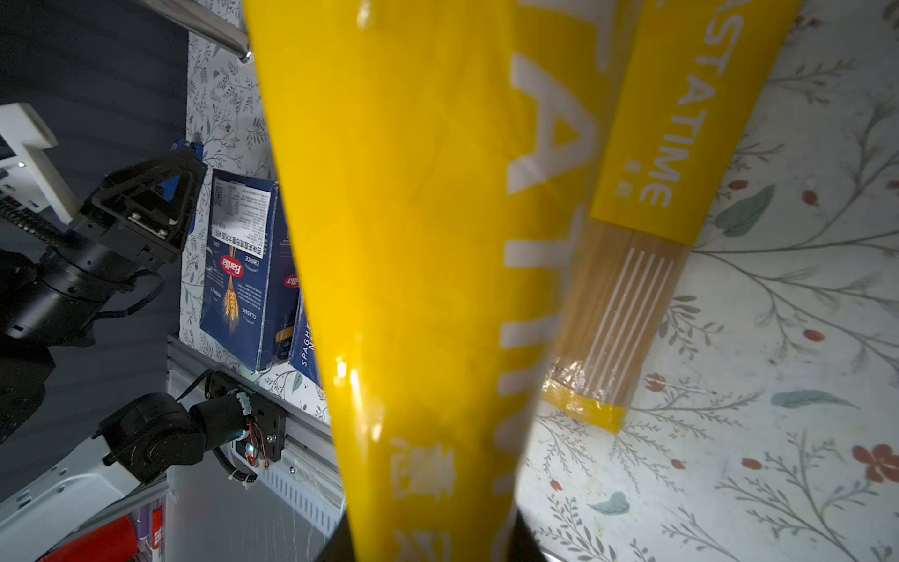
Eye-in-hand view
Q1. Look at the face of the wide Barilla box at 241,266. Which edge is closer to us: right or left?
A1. Right

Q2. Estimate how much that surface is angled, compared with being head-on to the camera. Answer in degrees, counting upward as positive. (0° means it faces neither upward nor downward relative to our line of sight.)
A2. -7

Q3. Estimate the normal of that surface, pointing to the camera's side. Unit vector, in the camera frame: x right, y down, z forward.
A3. [-0.48, 0.09, -0.87]

